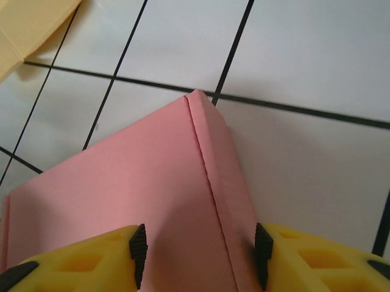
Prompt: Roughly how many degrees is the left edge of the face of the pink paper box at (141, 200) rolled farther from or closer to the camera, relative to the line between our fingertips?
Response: farther by 28°

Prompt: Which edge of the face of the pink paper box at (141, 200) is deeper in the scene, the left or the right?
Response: left

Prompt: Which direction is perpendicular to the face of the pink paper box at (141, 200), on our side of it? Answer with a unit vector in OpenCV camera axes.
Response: x=-0.48, y=-0.23, z=-0.85

